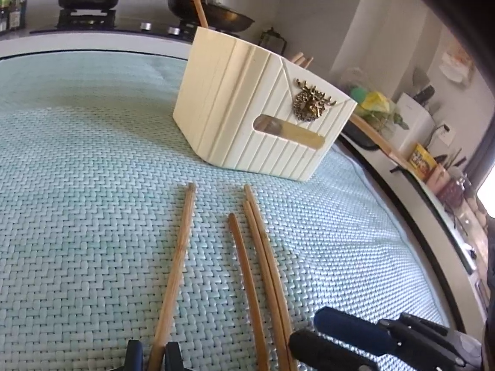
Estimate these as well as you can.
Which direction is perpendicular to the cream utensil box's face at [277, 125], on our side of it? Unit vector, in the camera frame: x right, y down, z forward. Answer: [0.39, 0.66, -0.65]
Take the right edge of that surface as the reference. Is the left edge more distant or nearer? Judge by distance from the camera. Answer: nearer
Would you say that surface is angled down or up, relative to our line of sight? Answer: down
